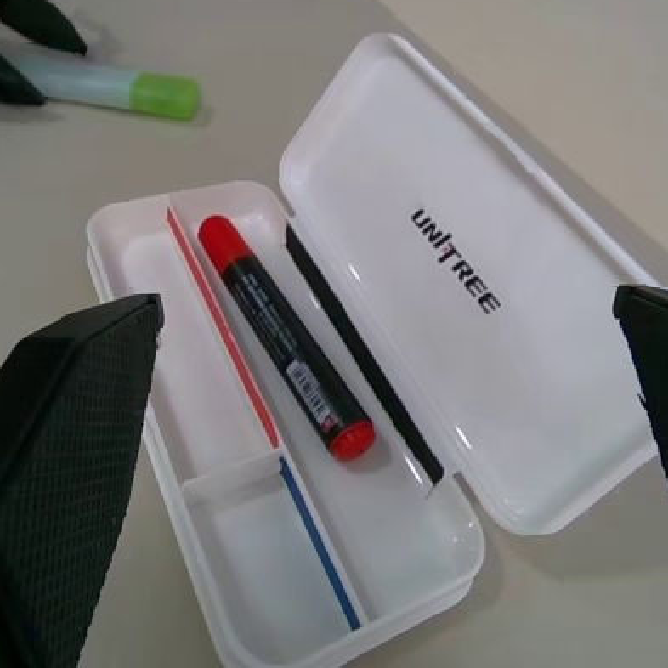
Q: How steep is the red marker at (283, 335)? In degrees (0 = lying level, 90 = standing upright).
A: 2°
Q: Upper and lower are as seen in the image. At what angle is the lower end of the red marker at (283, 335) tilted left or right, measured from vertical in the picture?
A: 34° right
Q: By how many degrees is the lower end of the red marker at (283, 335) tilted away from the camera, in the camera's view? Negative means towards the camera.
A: -33
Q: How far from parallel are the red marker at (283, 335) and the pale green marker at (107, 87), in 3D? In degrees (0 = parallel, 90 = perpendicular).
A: 51°
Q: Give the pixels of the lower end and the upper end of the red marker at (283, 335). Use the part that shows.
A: (363, 452) and (205, 220)
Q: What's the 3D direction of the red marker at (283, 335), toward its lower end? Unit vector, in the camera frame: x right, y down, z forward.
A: [0.52, 0.70, -0.49]
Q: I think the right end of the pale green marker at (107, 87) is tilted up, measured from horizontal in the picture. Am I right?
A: nope
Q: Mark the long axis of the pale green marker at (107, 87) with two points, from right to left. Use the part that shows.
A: (199, 103) and (6, 69)
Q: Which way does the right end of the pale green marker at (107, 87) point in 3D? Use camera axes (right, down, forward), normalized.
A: [0.98, 0.17, 0.02]
